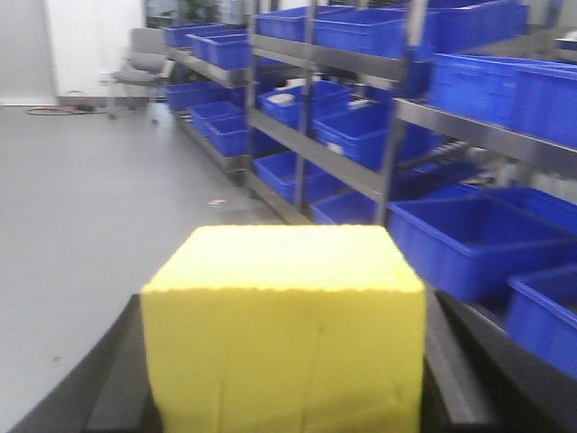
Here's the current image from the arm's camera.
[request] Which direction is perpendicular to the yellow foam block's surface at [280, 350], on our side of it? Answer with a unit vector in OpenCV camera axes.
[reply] (0.02, 0.32, -0.95)
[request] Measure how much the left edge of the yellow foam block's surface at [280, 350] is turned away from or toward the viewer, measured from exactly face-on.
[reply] Toward the viewer by 1 deg.
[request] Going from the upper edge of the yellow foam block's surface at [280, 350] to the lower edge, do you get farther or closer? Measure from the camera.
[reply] Farther.
